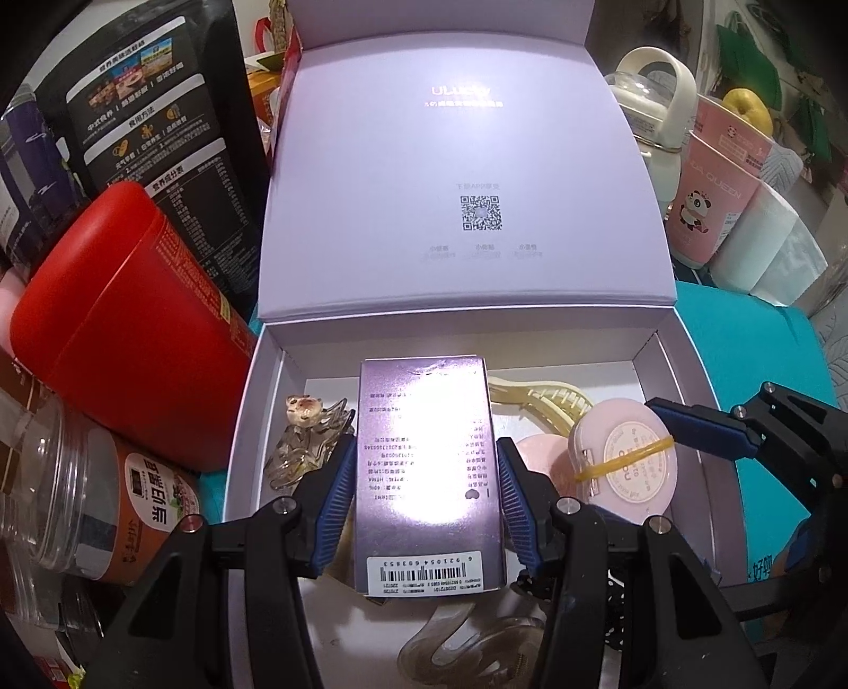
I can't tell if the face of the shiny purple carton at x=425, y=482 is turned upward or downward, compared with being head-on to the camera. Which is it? upward
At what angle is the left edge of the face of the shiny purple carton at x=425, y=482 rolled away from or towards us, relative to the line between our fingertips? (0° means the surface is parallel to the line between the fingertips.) 0 deg
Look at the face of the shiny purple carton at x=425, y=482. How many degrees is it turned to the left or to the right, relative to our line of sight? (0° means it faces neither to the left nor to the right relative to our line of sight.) to the right by 1 deg
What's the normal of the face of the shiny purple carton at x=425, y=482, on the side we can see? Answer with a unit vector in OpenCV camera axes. [0.02, -0.59, -0.81]
